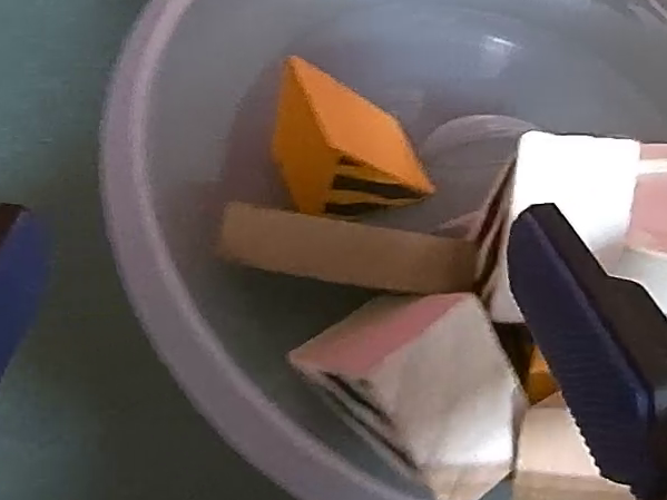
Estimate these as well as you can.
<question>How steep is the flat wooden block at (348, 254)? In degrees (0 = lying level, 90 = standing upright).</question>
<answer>1 degree</answer>
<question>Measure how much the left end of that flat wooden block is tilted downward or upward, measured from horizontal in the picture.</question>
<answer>up by 10 degrees</answer>
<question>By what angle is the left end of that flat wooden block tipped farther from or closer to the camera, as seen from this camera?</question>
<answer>closer by 7 degrees</answer>
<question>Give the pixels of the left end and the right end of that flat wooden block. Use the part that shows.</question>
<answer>(218, 230) and (479, 274)</answer>
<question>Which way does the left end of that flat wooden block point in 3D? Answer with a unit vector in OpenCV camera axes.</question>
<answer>x=-0.98, y=-0.18, z=-0.09</answer>
